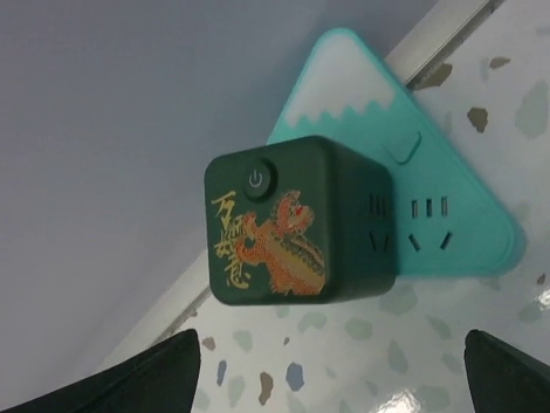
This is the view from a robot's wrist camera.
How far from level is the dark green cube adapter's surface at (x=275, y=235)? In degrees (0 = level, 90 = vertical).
2°
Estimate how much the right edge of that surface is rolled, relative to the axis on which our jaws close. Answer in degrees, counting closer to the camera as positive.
26
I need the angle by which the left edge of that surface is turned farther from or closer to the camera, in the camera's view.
Farther from the camera by 33°
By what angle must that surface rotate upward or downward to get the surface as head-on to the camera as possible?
Turn it downward by 4°
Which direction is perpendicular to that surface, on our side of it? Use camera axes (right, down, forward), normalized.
[-0.55, -0.12, -0.83]
